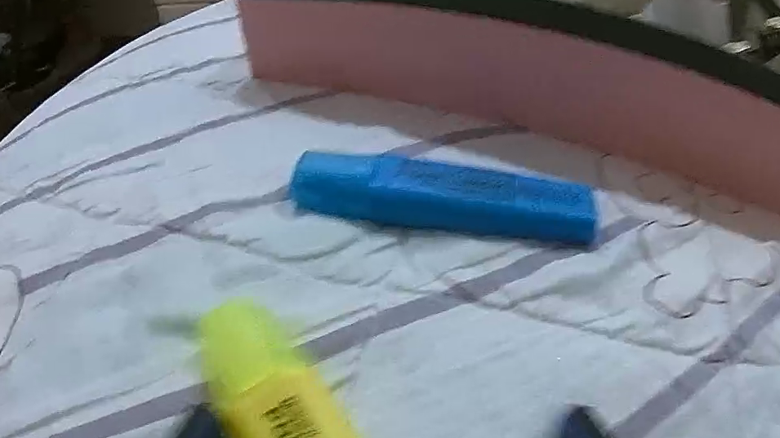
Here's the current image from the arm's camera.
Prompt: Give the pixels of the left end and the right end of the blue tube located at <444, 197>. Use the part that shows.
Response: <290, 180> and <597, 220>

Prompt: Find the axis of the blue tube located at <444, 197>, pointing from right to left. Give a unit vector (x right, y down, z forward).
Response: (-0.98, -0.12, 0.13)

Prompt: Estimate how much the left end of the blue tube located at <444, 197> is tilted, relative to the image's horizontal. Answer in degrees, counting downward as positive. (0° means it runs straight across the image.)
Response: -7

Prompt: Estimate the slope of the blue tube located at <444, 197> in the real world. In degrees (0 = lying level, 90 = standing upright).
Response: 1 degree.

